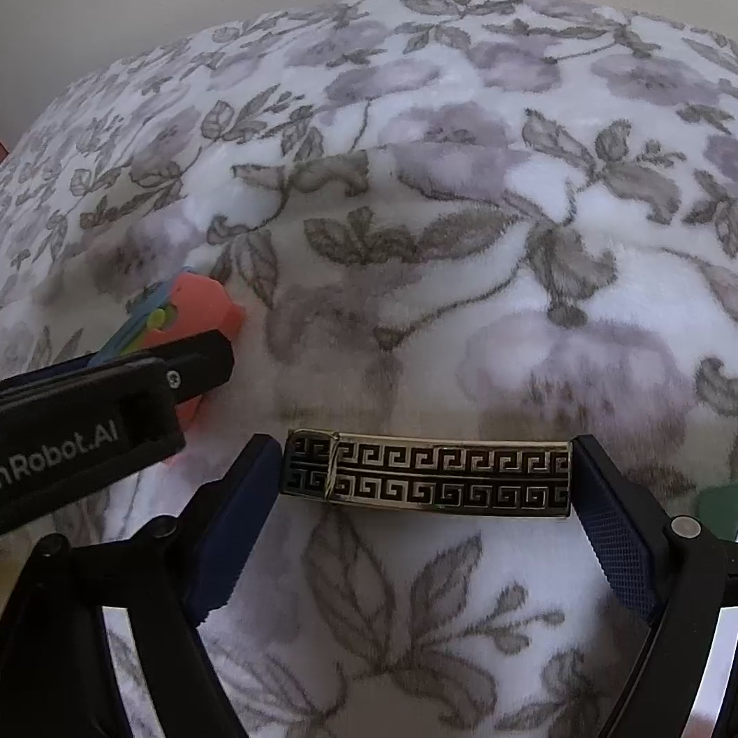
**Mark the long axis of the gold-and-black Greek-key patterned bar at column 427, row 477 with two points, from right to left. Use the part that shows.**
column 571, row 484 and column 283, row 458

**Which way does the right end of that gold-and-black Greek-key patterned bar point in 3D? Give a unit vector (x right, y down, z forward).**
x=0.95, y=0.06, z=-0.31

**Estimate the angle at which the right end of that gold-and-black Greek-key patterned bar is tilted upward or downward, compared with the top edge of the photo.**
downward by 5°

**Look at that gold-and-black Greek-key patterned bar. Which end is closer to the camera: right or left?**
the right end

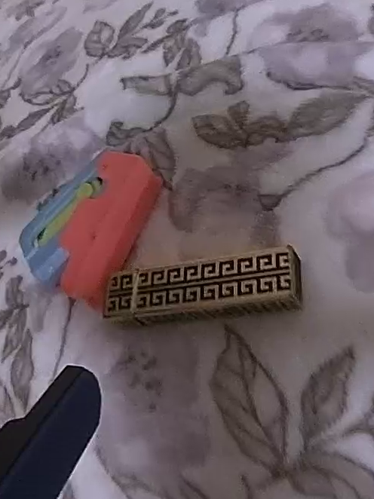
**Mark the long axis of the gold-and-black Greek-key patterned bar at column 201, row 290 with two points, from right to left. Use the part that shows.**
column 301, row 278 and column 102, row 300

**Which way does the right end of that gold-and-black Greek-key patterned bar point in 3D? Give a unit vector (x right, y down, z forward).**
x=0.91, y=-0.13, z=-0.40

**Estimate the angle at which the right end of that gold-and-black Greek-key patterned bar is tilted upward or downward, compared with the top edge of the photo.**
upward by 6°

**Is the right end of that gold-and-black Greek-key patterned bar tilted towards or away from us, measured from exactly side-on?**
towards us

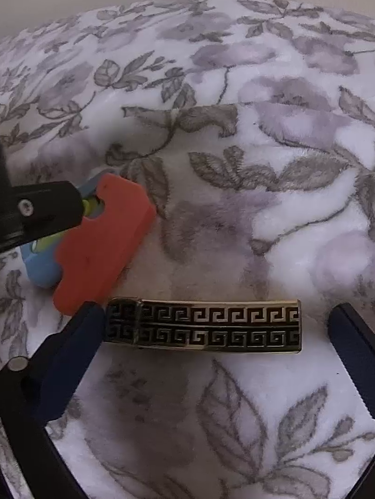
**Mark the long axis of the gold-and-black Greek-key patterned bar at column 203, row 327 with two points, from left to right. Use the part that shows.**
column 105, row 322 and column 302, row 325

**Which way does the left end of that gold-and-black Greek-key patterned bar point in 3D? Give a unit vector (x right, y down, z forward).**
x=-0.98, y=0.03, z=0.22

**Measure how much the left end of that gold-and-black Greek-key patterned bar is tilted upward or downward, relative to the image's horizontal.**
upward by 1°

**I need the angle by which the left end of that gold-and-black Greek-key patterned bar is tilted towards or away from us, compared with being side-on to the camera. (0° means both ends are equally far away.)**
away from us by 11°

